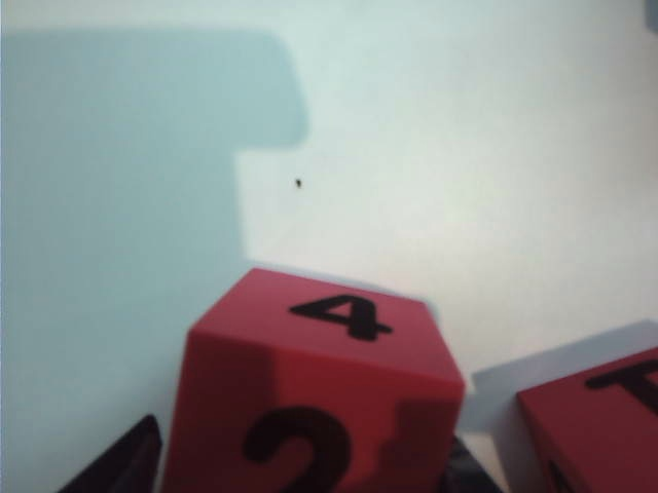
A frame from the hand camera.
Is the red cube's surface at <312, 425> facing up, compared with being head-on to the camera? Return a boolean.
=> false
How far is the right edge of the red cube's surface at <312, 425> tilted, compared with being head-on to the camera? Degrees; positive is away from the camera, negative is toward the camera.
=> -3
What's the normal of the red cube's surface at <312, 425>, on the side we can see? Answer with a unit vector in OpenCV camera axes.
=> x=-0.02, y=0.15, z=-0.99
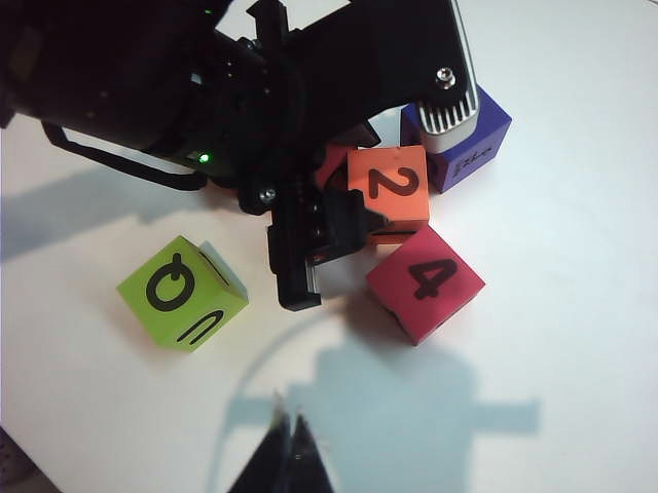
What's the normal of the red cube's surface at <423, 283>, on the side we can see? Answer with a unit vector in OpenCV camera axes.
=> x=-0.11, y=-0.28, z=-0.95
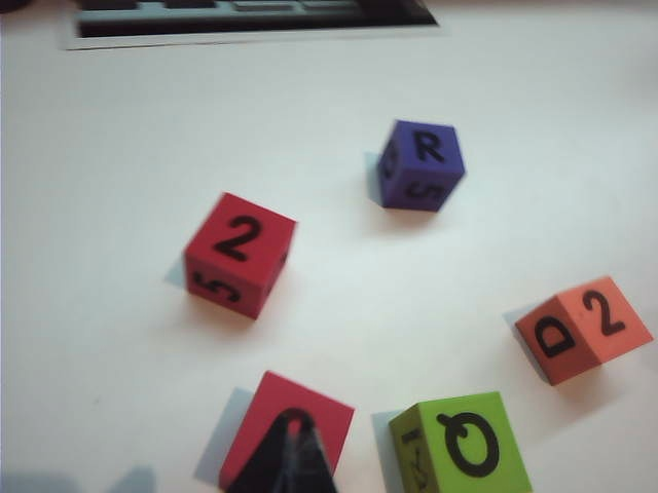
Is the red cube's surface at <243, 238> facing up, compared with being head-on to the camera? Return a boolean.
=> true
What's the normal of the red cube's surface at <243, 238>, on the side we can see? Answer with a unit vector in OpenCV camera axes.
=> x=0.20, y=-0.52, z=-0.83
